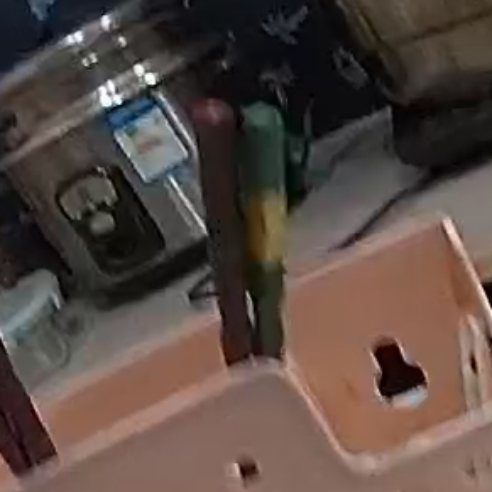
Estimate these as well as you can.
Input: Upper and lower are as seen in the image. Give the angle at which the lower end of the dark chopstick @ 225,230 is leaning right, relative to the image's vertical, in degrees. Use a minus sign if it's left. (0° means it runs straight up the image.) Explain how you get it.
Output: Ends: lower 238,363; upper 213,98
Result: 5
